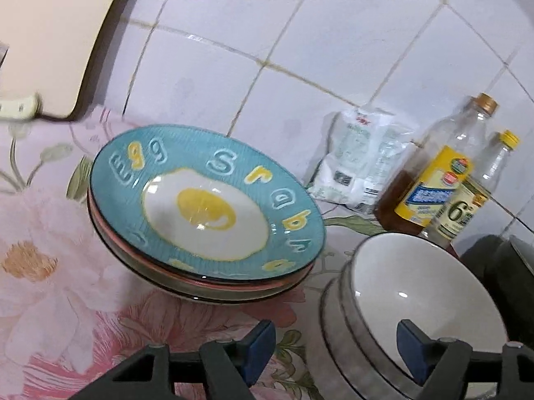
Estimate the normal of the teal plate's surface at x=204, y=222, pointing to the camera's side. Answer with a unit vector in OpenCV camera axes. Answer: (0.41, -0.77, -0.49)
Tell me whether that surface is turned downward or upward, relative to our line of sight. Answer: up
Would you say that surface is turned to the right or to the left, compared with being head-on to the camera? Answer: right
